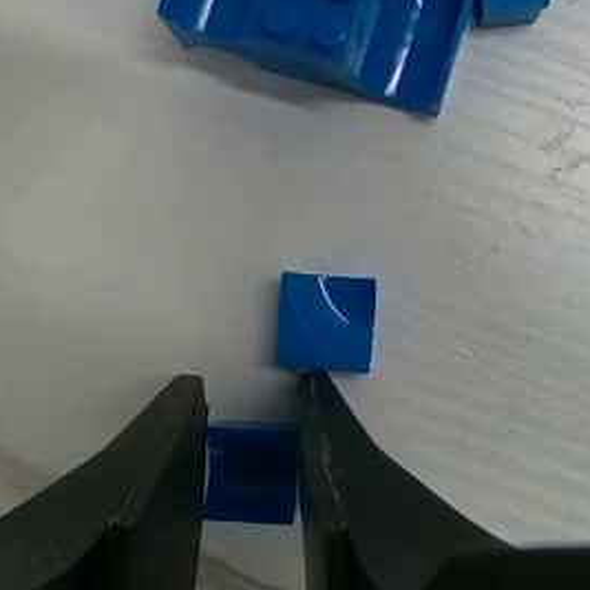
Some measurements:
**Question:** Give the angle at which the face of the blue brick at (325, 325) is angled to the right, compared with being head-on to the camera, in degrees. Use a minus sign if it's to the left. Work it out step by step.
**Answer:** Normal (right, down, forward): (-0.08, -0.01, -1.00)
Result: -3

